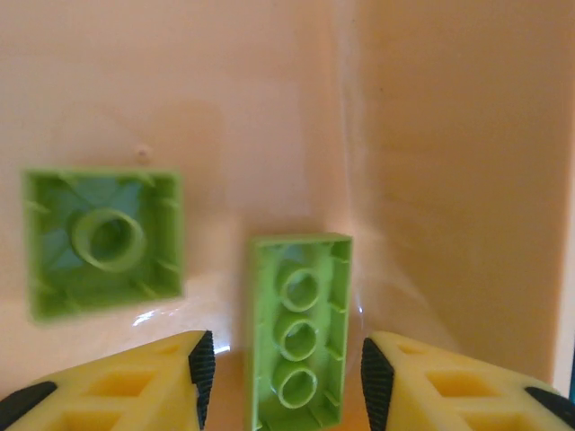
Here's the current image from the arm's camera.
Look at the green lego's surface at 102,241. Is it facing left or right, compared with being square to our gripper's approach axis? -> Right
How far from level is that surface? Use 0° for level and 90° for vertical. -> 4 deg
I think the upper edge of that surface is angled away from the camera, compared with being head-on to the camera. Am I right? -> No
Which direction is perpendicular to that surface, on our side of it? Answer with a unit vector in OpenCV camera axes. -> (0.33, 0.19, -0.92)
